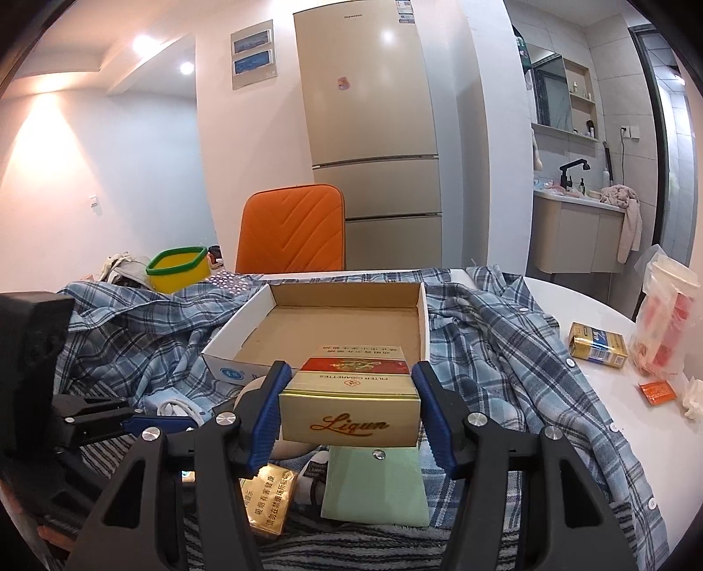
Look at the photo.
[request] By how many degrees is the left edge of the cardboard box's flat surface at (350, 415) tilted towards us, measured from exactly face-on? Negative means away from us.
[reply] -5
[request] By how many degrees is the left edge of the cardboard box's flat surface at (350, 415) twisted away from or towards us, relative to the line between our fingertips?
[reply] away by 4 degrees
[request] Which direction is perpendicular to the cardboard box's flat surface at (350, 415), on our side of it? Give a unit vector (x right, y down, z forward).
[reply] x=-0.07, y=0.00, z=-1.00
